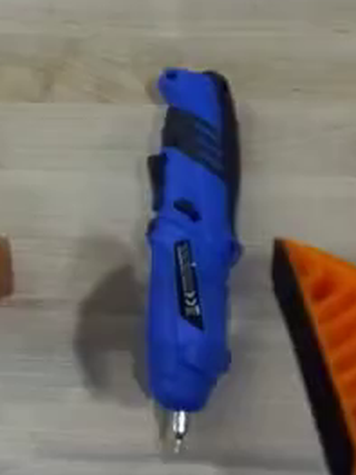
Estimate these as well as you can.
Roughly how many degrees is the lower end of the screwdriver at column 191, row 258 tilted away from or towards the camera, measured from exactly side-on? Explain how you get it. Ends: lower column 176, row 452; upper column 205, row 70
Axis, upper to lower (right, down, forward): (-0.08, 0.98, -0.15)
Result: 8° towards
